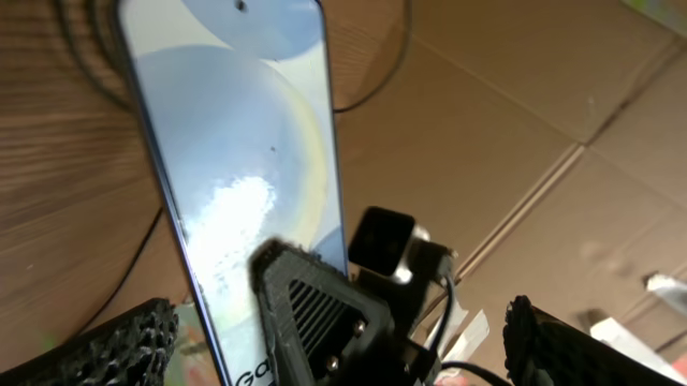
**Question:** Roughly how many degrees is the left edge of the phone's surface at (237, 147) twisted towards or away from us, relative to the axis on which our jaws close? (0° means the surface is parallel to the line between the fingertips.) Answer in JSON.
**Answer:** {"direction": "towards", "degrees": 46}

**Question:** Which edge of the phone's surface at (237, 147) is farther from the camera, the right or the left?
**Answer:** The right edge.

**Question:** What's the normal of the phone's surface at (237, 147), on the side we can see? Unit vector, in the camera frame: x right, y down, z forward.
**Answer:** (0.71, 0.21, -0.67)

